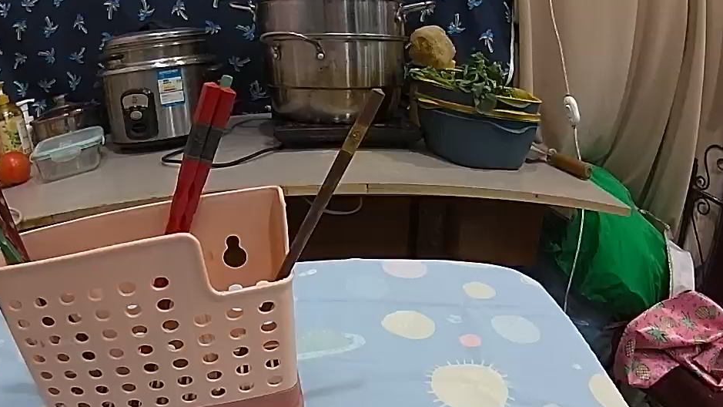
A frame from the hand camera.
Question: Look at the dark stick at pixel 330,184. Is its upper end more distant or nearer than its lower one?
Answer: nearer

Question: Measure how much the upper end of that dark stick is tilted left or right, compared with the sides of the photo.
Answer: 28° right

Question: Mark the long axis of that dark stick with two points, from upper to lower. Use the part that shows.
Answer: 380,89 and 279,281

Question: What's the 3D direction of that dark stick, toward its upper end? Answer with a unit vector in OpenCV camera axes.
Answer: x=0.48, y=-0.85, z=-0.20

